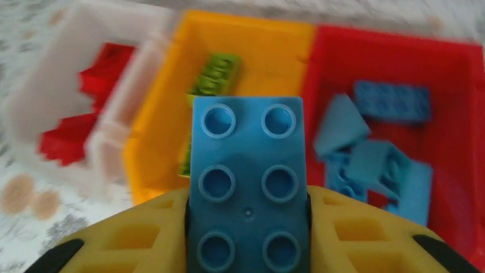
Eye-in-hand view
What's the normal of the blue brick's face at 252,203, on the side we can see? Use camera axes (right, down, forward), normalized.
(0.00, -0.09, -1.00)

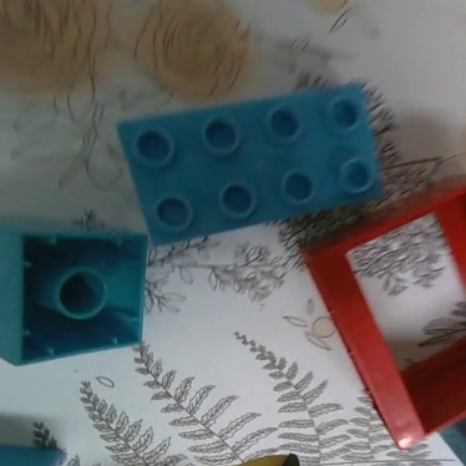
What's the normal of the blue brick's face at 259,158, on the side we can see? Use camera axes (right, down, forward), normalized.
(0.00, 0.05, -1.00)

